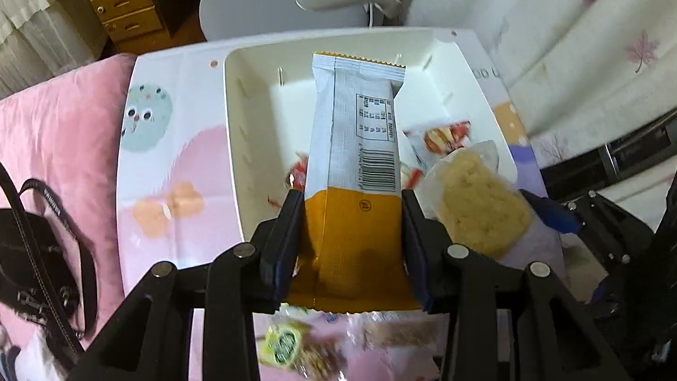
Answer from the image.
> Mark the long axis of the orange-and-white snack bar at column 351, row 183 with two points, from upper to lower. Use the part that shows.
column 355, row 52 and column 346, row 314
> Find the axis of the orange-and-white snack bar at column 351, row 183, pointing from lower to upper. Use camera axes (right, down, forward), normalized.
x=0.05, y=-0.93, z=0.38
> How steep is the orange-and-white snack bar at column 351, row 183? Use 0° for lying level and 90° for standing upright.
10 degrees
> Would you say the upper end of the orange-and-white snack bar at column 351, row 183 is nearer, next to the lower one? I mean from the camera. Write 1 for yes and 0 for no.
0
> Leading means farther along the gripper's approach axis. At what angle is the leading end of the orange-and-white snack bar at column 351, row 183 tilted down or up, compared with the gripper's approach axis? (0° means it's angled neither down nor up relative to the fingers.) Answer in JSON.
{"direction": "up", "degrees": 40}
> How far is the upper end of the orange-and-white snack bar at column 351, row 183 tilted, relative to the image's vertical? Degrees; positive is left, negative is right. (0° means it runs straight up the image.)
-2
